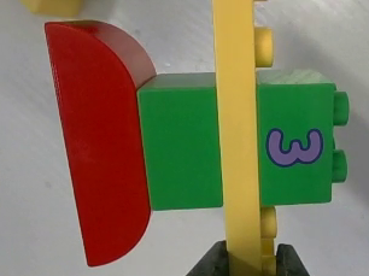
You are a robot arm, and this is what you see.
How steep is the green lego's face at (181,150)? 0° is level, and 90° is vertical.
13°.
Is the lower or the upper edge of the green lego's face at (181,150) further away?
Lower.
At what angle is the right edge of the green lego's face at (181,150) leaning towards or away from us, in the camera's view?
7° towards.
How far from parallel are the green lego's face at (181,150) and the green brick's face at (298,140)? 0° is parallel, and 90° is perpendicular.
1°.
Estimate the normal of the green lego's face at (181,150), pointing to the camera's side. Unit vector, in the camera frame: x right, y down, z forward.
x=-0.12, y=0.22, z=-0.97
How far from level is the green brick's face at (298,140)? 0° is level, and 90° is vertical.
13°.
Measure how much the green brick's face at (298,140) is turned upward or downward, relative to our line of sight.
14° down.
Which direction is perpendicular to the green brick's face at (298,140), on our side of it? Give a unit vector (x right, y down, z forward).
x=-0.14, y=0.24, z=-0.96
